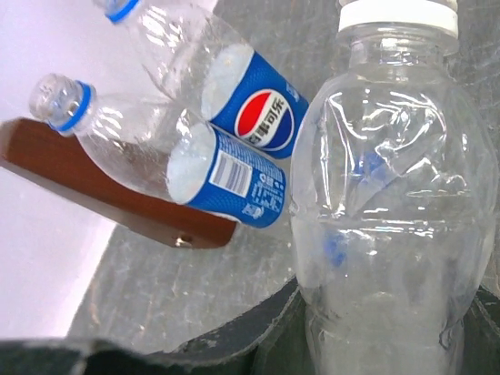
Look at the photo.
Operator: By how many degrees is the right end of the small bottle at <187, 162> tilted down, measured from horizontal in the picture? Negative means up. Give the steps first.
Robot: Ends: right <301, 214>; left <32, 92>
Result: 24
